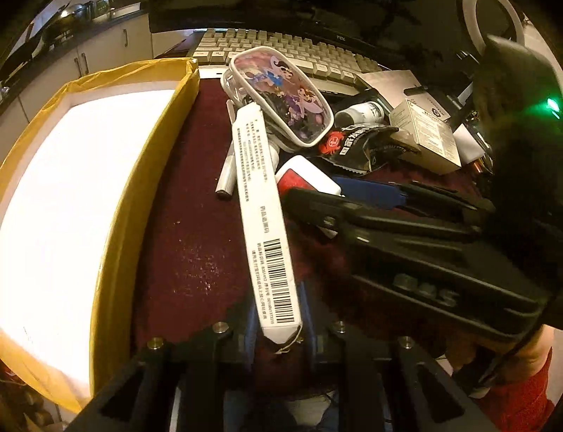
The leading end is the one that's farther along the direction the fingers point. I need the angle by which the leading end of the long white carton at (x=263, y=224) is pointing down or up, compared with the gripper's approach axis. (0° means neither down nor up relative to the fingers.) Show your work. Ends: upper (x=246, y=103); lower (x=284, y=344)
Axis, lower to upper (right, down, forward): x=-0.17, y=-0.95, z=0.25
Fingers: x=-0.01, y=-0.21, z=0.98
Result: up by 63 deg
